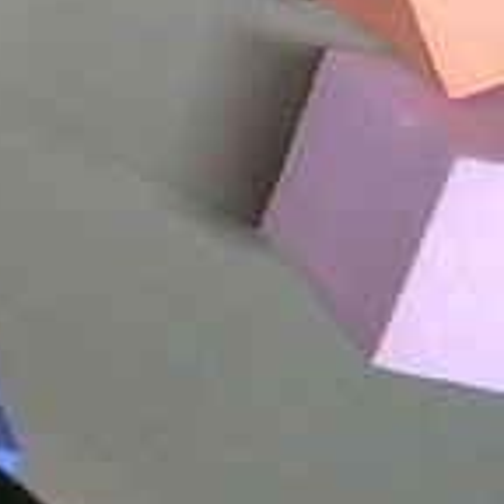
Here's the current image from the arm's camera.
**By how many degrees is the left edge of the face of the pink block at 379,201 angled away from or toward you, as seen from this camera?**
57 degrees away

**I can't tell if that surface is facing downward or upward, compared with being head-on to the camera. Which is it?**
up

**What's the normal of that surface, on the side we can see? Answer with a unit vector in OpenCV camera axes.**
[-0.87, -0.11, -0.49]

